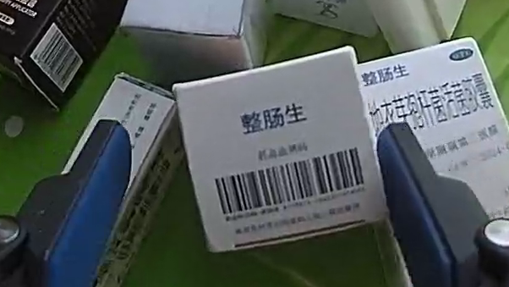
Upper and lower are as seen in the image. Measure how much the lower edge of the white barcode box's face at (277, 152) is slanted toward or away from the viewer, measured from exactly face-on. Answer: 0 degrees
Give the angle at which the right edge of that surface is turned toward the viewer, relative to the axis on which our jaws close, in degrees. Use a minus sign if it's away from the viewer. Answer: 5
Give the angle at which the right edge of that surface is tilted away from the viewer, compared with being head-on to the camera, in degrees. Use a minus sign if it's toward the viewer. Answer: -2
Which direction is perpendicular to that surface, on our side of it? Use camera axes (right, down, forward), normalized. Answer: (-0.08, -0.01, -1.00)
